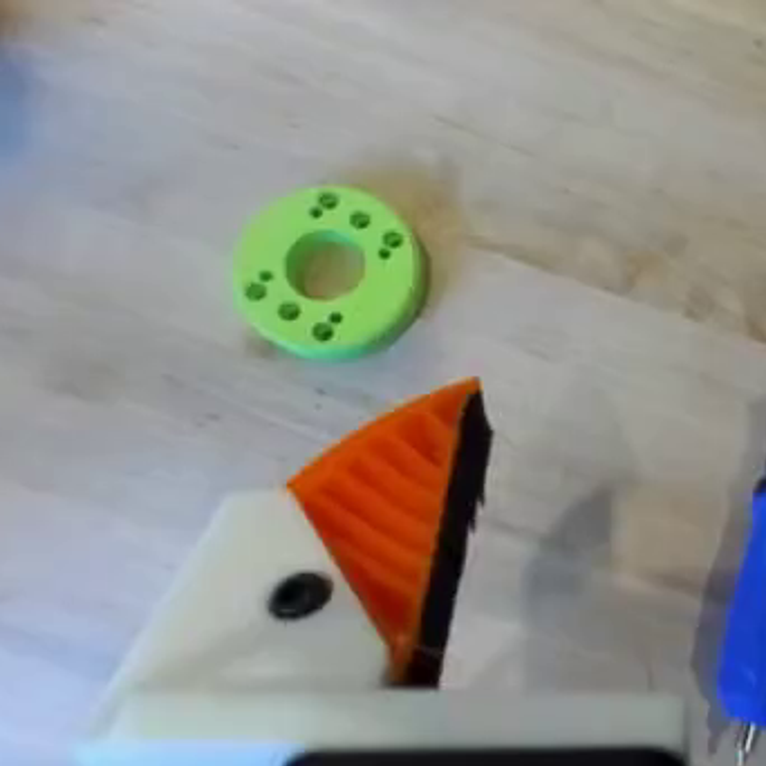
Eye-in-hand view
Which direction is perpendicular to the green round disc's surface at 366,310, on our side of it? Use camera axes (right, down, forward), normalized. (-0.23, -0.25, -0.94)
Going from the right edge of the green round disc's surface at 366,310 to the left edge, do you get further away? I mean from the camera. yes
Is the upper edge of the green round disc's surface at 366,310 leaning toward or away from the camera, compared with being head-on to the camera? away
